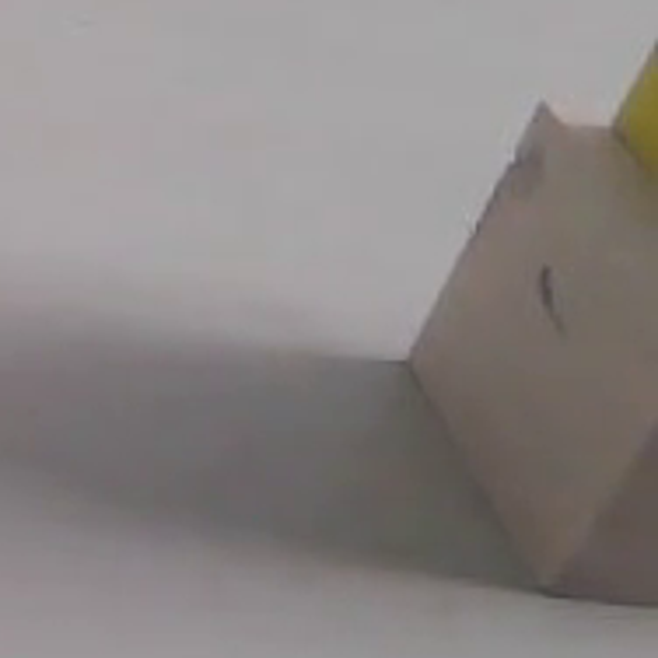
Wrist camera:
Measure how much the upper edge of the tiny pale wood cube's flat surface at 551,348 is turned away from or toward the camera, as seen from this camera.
Away by 8°

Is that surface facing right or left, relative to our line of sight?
Left

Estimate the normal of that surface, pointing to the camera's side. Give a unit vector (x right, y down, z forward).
(-0.89, -0.08, -0.45)

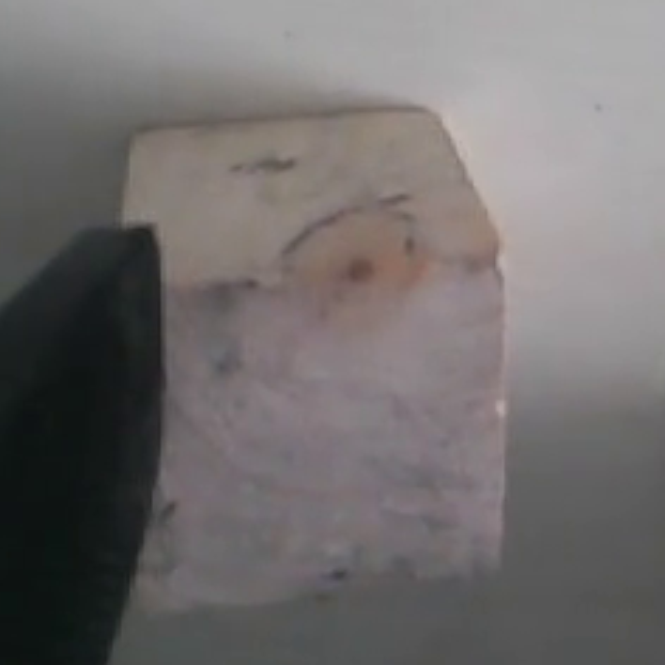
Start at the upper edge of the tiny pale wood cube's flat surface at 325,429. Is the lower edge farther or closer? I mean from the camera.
Farther

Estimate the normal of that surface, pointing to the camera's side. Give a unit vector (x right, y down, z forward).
(0.12, 0.52, -0.85)

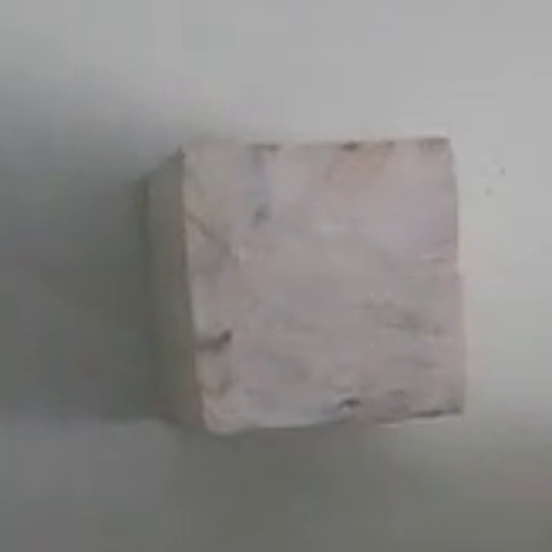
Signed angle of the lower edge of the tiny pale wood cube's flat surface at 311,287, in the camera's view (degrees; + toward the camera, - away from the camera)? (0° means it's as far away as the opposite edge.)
2

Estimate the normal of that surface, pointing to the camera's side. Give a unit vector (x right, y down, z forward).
(0.24, -0.04, -0.97)

